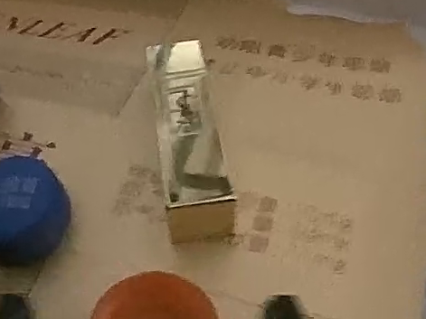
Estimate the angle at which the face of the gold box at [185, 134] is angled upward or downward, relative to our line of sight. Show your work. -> Normal (right, down, forward): [-0.07, -0.59, -0.81]
Result: up by 39°
